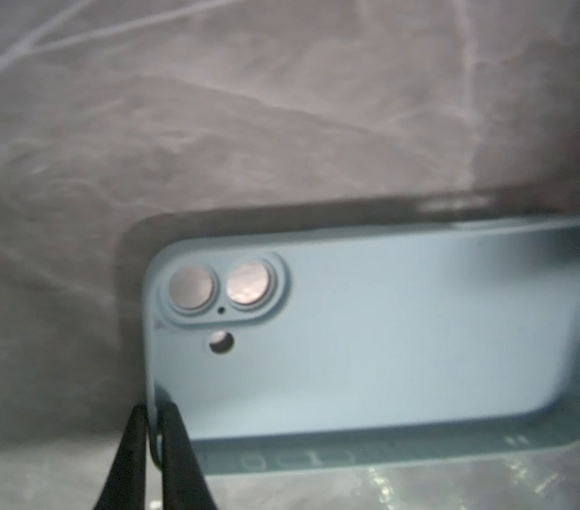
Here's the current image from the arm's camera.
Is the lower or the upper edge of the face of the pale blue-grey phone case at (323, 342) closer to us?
The upper edge
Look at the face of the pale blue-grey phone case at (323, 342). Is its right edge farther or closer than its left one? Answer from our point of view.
Farther
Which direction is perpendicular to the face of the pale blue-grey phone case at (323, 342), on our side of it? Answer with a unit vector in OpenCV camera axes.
x=0.44, y=0.29, z=-0.85
